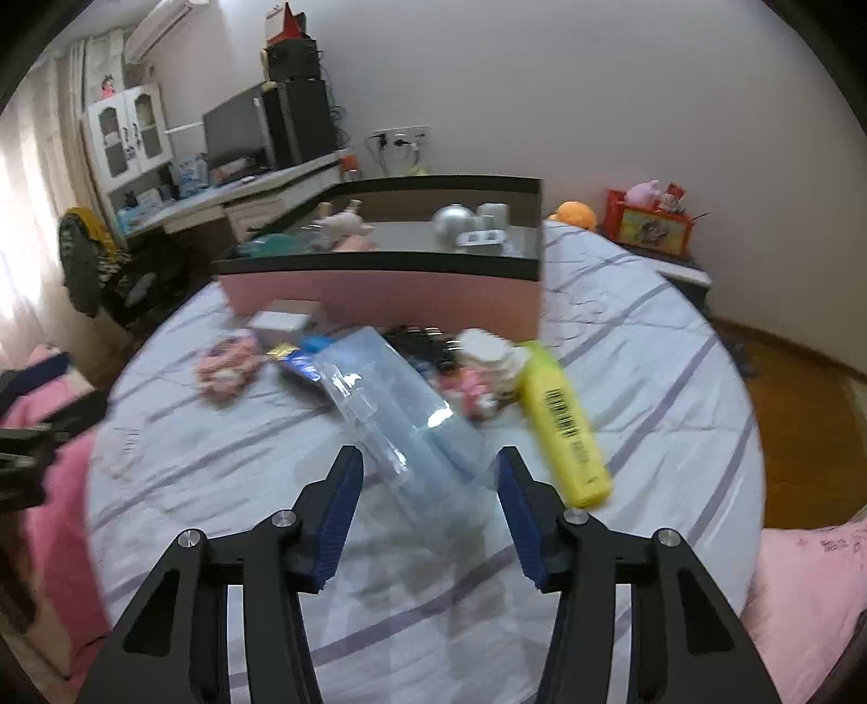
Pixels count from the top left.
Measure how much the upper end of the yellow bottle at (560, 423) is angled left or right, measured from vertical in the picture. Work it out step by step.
Ends: upper (525, 342); lower (590, 505)
Result: Left by 22°.
